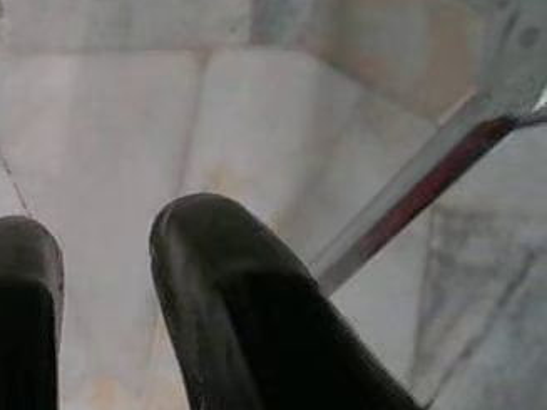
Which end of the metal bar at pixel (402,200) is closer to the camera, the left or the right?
the right end
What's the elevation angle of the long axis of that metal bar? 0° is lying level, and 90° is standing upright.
56°
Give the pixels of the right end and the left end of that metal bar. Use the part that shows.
(502,104) and (315,284)
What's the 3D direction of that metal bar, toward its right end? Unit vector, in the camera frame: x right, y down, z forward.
x=0.41, y=-0.57, z=-0.71
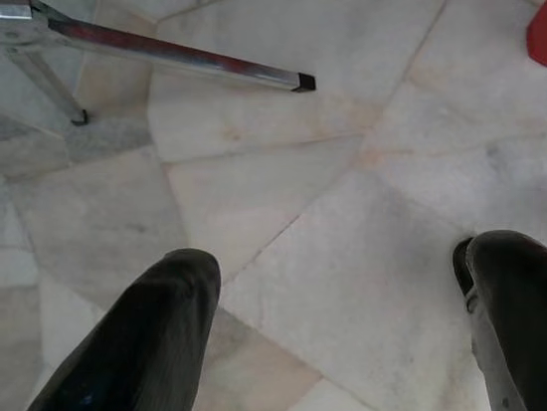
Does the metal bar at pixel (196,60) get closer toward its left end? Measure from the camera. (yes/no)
yes
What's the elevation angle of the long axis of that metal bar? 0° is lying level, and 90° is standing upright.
55°
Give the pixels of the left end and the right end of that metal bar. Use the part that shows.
(49,28) and (315,85)
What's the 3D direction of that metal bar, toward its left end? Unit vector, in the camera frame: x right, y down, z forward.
x=-0.77, y=0.06, z=-0.64
